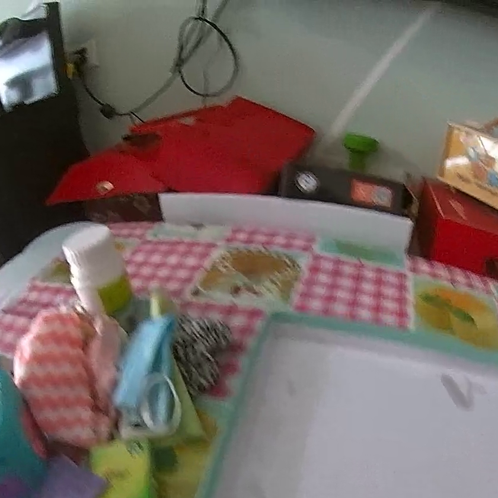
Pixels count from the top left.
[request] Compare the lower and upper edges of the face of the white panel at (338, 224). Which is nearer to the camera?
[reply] Upper
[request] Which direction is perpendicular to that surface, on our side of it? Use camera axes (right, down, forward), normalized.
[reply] x=-0.31, y=0.23, z=-0.92
